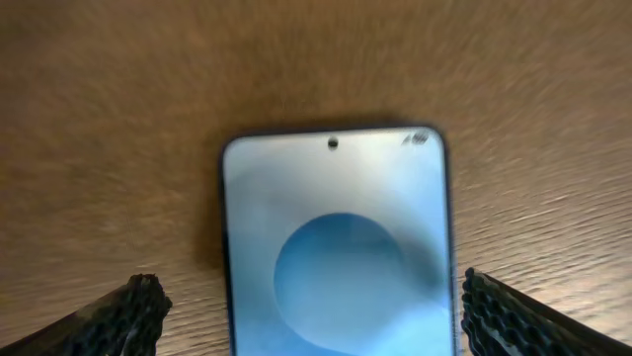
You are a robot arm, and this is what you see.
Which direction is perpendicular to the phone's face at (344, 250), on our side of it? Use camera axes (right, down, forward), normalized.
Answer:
[0.01, 0.02, -1.00]
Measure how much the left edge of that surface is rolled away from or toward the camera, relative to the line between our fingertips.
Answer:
1 degree toward
